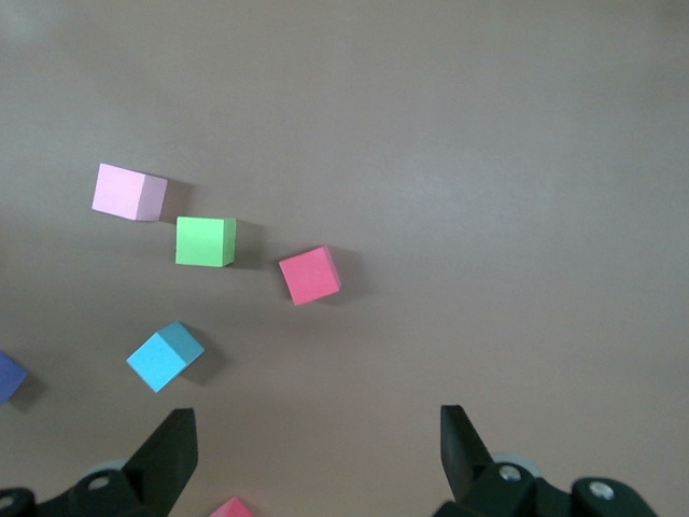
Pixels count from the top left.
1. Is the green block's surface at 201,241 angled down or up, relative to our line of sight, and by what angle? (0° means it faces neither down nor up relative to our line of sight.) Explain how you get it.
Normal (right, down, forward): [-0.07, 0.08, -0.99]
Result: 3 deg down
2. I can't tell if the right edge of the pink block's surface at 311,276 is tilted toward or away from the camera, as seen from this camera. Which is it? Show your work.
Normal (right, down, forward): [-0.07, 0.07, -1.00]
Result: toward the camera
